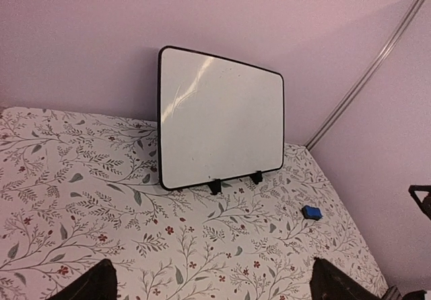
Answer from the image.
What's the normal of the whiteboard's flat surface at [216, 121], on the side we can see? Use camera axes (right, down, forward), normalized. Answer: x=0.62, y=0.08, z=-0.78
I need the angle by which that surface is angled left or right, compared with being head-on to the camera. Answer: Right by 38°
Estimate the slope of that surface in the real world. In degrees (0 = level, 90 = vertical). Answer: 48°
